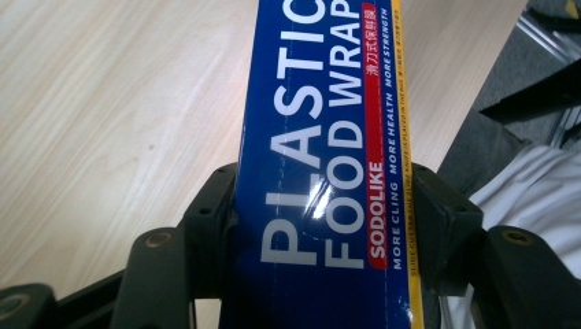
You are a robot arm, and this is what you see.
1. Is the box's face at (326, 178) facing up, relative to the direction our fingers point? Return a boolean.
True
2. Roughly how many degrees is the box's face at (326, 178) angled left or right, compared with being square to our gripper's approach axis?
Right by 2°.
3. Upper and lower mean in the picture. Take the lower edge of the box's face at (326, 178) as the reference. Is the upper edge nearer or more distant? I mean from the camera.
More distant.
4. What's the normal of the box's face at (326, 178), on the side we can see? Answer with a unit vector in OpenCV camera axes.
[0.03, -0.31, -0.95]
